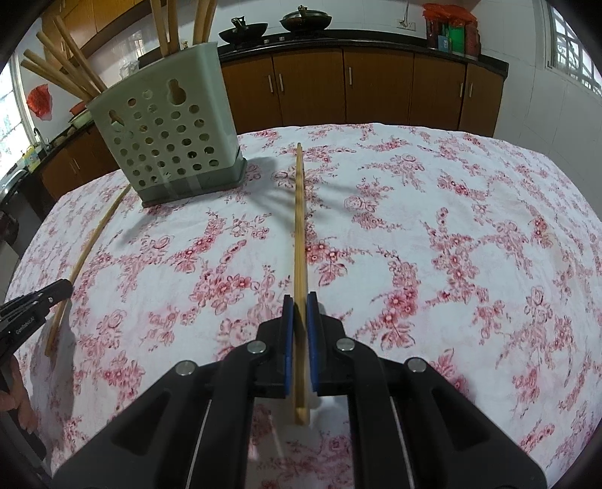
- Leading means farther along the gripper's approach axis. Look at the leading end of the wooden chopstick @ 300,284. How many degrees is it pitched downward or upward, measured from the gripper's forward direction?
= 36 deg upward
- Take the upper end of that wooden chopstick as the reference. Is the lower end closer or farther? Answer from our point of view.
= closer
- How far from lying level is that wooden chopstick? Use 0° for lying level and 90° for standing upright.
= 1 deg
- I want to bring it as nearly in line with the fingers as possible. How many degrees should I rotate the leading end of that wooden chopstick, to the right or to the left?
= 0 deg
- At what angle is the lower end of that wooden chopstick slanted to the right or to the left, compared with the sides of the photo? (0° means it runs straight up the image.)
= 0 deg
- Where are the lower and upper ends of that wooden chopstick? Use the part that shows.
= 300,424 and 299,143
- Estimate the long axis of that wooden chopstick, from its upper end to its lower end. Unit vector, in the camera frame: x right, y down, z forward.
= (0.00, 0.77, -0.64)
